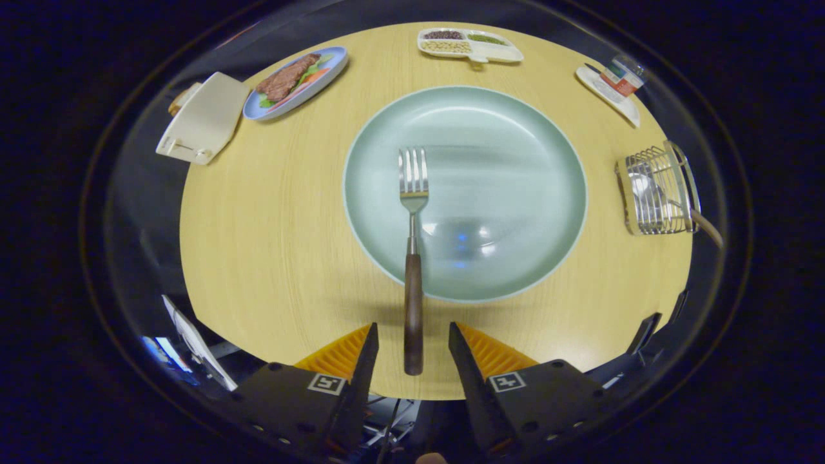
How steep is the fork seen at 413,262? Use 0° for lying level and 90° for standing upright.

16°

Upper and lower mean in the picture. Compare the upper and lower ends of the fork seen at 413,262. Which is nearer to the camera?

lower

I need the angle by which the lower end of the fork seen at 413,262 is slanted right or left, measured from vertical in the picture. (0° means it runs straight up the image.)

0°

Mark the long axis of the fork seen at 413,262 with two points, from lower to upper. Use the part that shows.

413,375 and 414,147

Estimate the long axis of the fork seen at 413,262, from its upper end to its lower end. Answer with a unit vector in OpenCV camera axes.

(-0.01, 0.94, -0.33)

